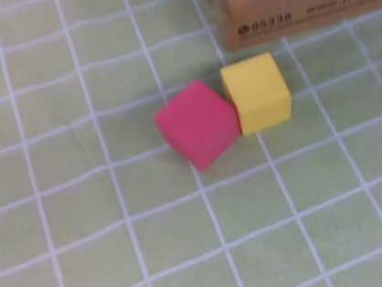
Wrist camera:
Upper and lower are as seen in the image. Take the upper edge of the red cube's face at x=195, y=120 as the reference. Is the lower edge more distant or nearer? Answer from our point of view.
nearer
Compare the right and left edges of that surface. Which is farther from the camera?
left
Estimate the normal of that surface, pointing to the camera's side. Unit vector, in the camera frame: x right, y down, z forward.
x=-0.17, y=-0.42, z=-0.89
